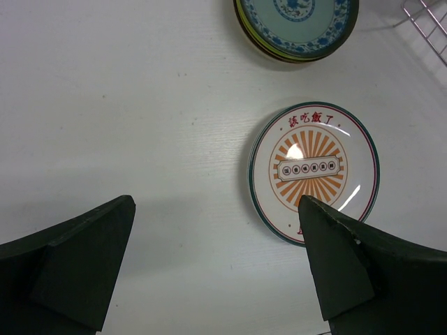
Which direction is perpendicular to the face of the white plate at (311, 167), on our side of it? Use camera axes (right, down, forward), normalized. (0.20, 0.02, -0.98)
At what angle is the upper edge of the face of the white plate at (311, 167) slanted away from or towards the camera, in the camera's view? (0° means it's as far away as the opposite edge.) Towards by 1 deg
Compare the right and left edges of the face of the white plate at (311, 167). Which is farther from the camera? Right
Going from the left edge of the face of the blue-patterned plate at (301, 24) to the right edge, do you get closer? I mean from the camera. Nope
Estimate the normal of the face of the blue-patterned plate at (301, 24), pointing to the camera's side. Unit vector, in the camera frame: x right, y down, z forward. (0.19, -0.06, -0.98)
